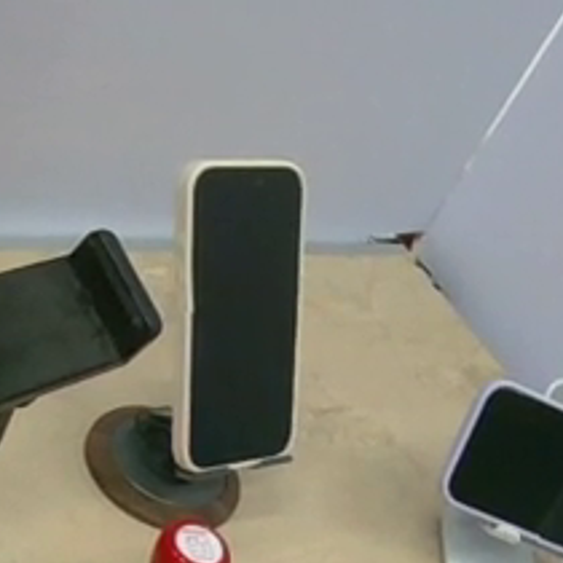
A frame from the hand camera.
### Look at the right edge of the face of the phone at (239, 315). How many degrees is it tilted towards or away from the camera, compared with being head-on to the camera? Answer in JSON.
{"direction": "away", "degrees": 39}

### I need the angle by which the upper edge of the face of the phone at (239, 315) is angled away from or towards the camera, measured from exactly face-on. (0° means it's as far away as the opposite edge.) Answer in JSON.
{"direction": "towards", "degrees": 8}

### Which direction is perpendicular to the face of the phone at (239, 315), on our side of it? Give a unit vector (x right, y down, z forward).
(0.65, 0.09, -0.76)

